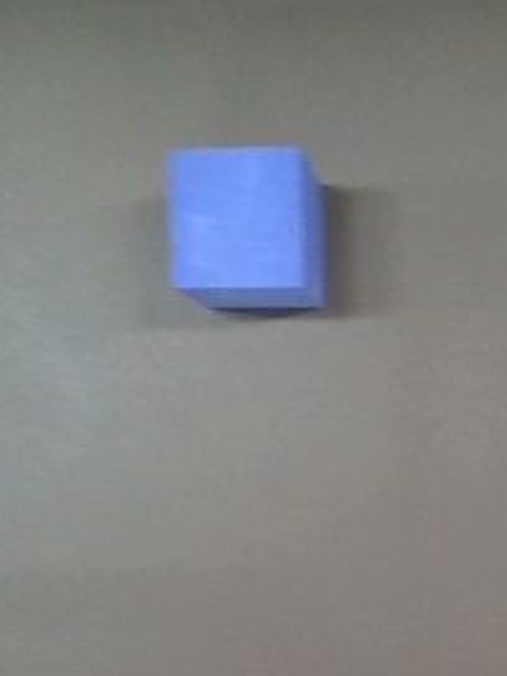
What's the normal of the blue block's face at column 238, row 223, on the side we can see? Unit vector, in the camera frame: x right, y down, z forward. x=-0.17, y=-0.02, z=-0.99
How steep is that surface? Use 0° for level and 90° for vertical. 5°
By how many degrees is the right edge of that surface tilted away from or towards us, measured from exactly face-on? 11° towards
